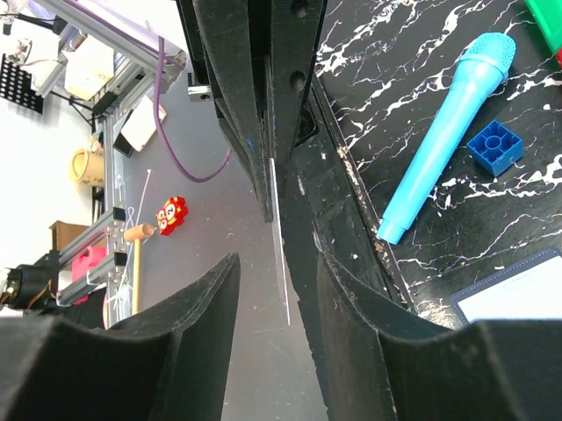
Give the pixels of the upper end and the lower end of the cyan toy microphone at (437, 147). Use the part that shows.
(501, 34) and (384, 240)

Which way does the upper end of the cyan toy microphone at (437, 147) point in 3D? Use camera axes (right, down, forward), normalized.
(0.44, -0.88, -0.17)

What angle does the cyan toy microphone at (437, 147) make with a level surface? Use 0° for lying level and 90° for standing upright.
4 degrees

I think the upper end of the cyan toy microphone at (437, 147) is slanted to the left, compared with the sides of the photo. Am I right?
no

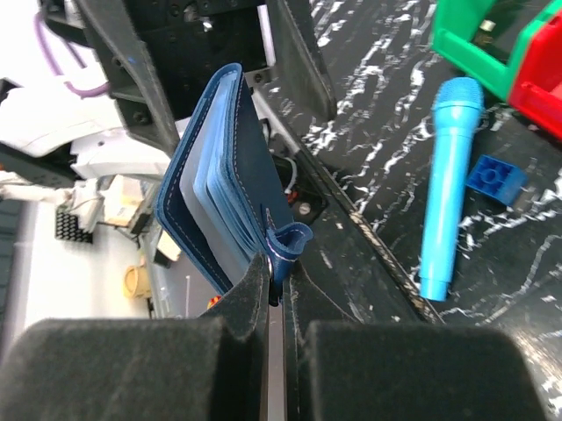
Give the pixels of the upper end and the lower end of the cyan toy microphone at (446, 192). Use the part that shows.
(460, 77) and (432, 299)

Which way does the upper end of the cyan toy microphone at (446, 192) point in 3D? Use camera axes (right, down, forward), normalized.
(0.14, -0.99, 0.03)

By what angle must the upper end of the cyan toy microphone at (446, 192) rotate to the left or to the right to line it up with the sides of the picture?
turn it 7 degrees to the left

